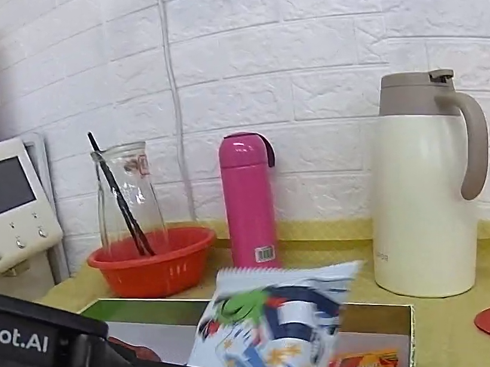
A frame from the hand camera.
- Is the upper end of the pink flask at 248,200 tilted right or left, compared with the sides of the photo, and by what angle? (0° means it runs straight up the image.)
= left by 6°
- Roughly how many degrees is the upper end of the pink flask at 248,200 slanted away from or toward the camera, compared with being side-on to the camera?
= toward the camera by 6°
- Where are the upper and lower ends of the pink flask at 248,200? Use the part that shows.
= 241,132 and 255,269
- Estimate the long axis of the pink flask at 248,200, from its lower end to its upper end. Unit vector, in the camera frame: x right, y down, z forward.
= (-0.10, -0.99, -0.06)
